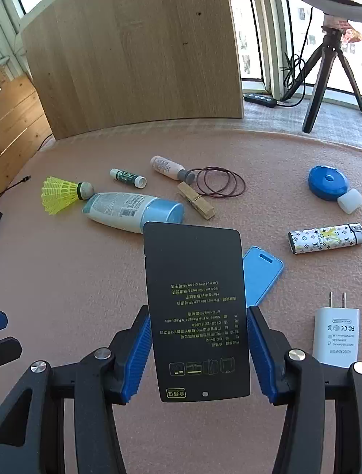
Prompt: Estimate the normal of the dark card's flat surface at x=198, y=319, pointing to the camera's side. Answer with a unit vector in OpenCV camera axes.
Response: [-0.04, -0.13, -0.99]

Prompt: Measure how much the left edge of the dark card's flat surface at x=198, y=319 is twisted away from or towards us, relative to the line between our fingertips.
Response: towards by 2 degrees

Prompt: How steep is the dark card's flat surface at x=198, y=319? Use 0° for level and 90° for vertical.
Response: 30 degrees

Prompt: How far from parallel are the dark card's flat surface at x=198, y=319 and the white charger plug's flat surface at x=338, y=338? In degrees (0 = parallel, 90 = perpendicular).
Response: 30 degrees

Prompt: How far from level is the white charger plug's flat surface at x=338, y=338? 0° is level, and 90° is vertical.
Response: 1 degree

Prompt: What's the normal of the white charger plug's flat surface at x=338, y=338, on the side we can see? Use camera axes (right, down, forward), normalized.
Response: [-0.28, -0.54, -0.79]

